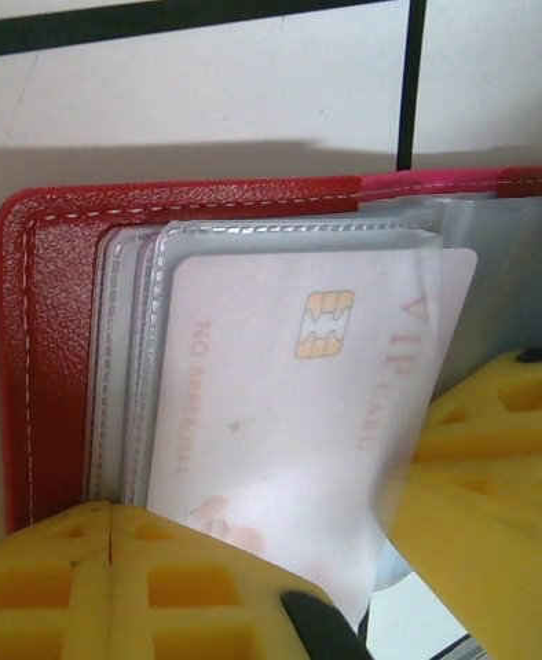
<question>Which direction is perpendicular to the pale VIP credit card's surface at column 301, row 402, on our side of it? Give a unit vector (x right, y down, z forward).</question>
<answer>[0.51, 0.37, -0.77]</answer>
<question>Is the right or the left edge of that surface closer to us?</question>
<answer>Left.</answer>
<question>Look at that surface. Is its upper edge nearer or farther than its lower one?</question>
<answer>Nearer.</answer>
